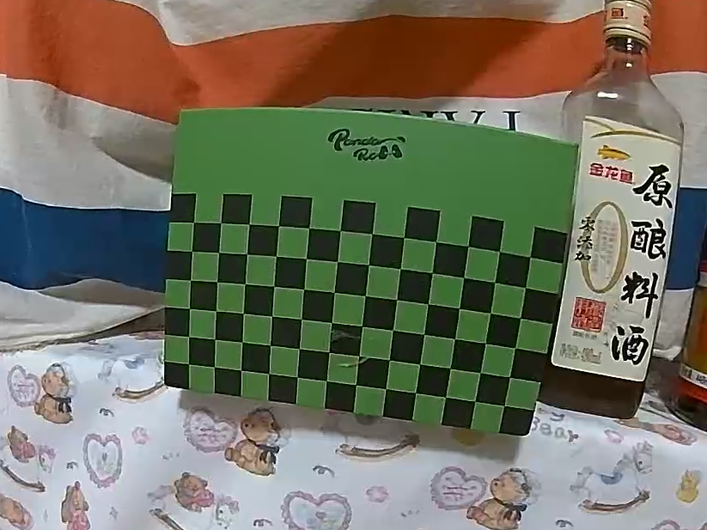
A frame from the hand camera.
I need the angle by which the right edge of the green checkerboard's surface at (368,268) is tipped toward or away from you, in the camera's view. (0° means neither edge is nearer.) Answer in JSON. {"direction": "toward", "degrees": 6}
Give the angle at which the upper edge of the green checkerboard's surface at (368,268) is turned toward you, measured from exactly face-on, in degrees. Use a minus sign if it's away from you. 4
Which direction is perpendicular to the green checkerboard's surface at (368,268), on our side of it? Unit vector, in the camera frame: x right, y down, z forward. [-0.13, 0.07, -0.99]
